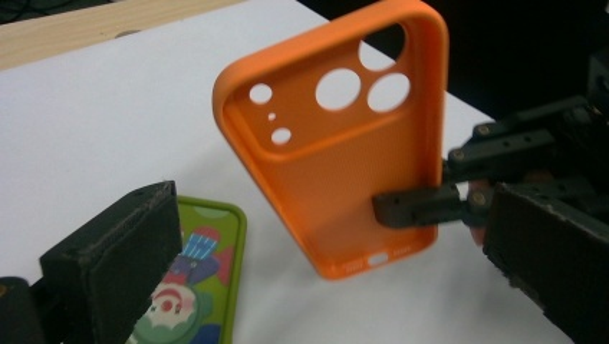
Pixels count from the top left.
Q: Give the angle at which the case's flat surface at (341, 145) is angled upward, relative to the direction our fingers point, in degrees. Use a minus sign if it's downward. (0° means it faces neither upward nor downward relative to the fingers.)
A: -28
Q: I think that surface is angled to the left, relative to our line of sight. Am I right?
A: No.
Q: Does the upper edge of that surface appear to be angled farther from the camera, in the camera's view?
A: No.
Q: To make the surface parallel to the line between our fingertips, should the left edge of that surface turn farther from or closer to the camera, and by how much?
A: Turn it farther from the camera by 10°.
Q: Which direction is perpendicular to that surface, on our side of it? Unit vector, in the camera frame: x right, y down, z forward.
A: [0.18, 0.70, -0.69]
